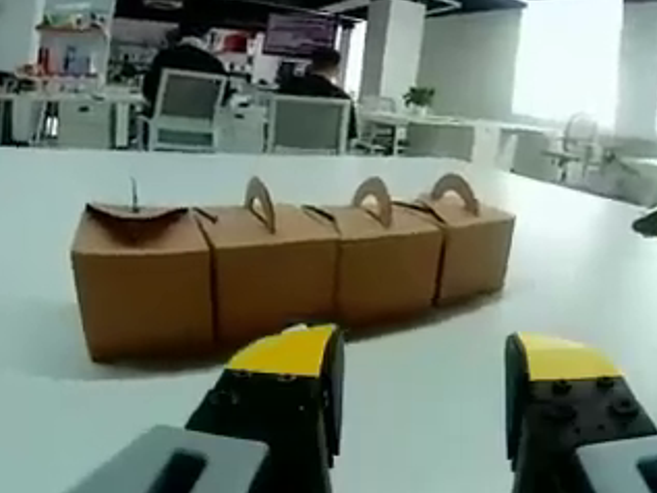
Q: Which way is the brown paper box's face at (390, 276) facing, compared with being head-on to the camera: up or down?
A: down
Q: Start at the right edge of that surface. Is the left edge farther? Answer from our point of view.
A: no
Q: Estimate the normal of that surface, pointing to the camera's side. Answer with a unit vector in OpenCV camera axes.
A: [0.41, 0.34, -0.85]
